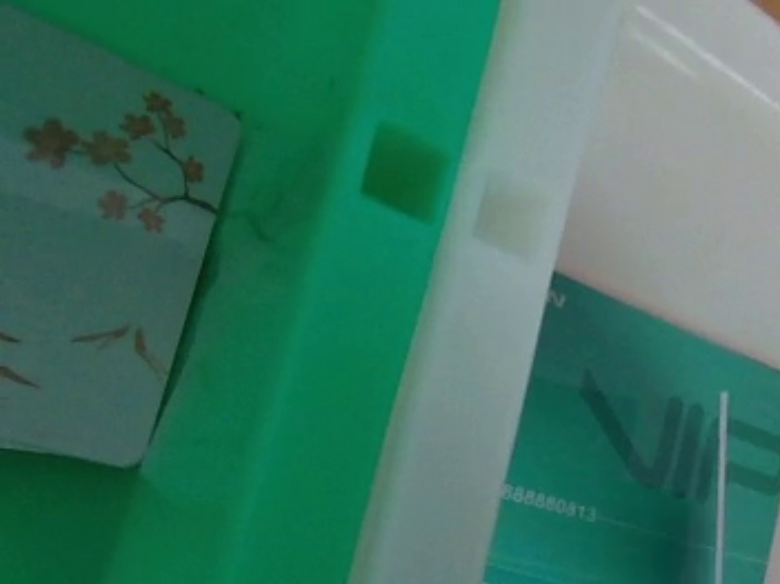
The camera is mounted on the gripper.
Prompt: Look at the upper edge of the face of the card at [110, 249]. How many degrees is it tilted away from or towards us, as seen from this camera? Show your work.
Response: Normal (right, down, forward): (0.30, -0.14, -0.94)
Result: 10 degrees away

